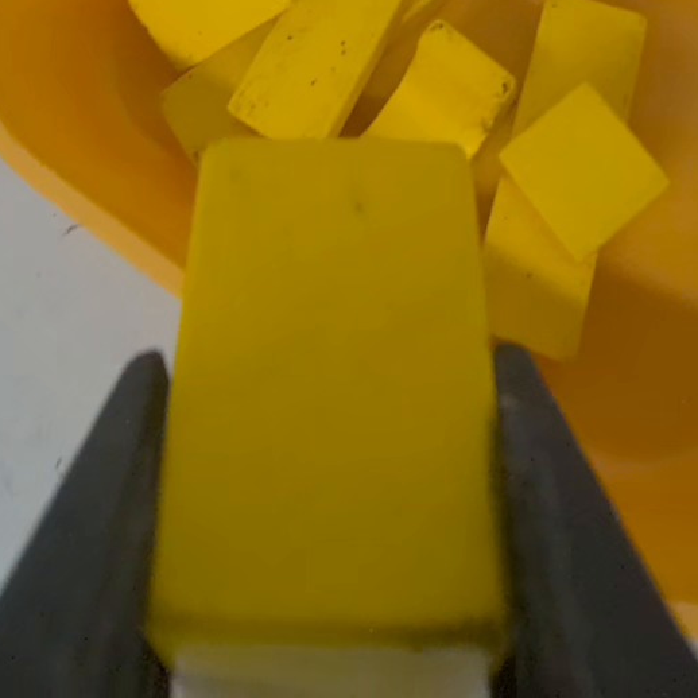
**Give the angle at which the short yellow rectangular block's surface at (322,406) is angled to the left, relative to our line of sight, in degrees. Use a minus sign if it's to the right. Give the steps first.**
Normal (right, down, forward): x=0.04, y=-0.28, z=-0.96
Result: -1

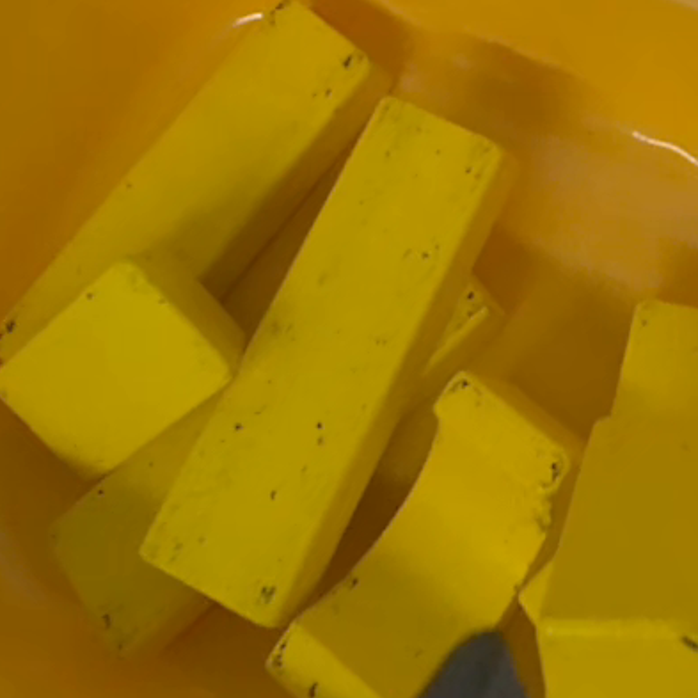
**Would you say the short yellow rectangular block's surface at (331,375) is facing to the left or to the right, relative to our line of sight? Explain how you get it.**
Normal (right, down, forward): x=-0.36, y=-0.14, z=-0.92
Result: to the left

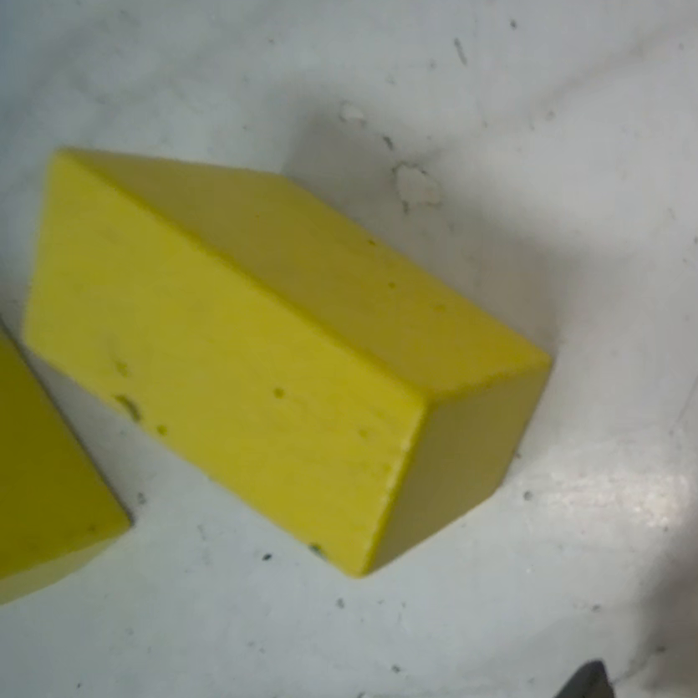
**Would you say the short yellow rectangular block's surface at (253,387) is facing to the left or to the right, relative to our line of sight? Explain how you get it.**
Normal (right, down, forward): x=-0.72, y=0.16, z=-0.68
Result: to the left

